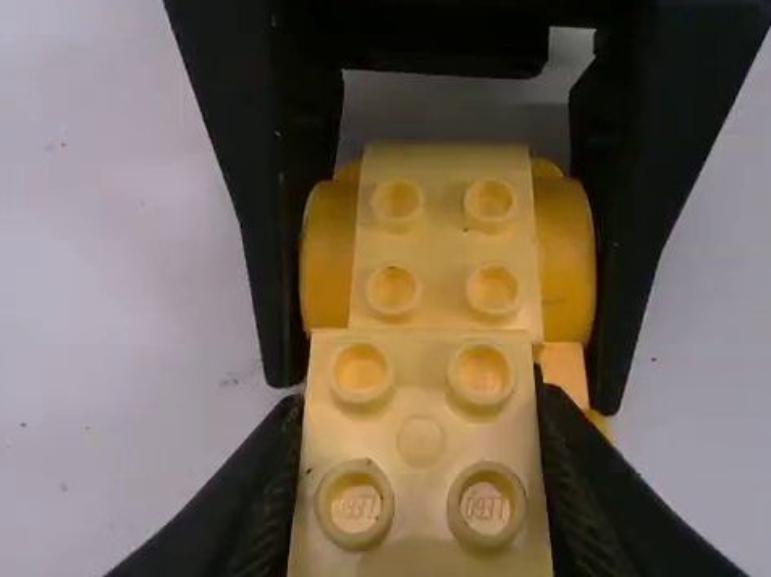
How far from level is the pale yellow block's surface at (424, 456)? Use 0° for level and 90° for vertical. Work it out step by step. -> Normal (right, down, forward): [-0.05, -0.50, -0.87]
Up: [-0.09, -0.37, -0.92]
Result: 8 degrees
